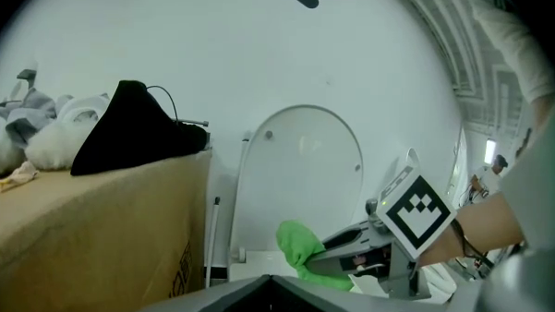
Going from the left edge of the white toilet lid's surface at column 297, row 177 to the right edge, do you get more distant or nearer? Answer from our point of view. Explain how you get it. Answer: Normal (right, down, forward): x=0.32, y=-0.02, z=-0.95
Result: More distant
